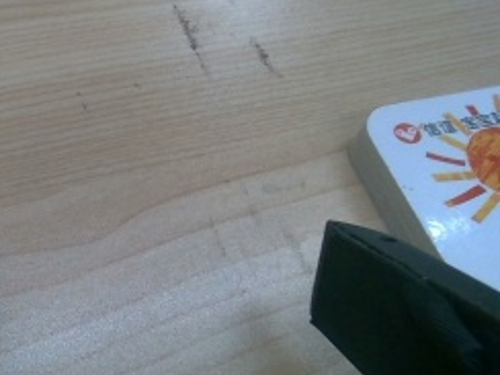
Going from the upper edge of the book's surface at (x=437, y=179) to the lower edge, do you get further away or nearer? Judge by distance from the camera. nearer
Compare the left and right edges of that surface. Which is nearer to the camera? the left edge
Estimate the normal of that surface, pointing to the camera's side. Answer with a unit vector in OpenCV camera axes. (0.29, -0.50, -0.82)
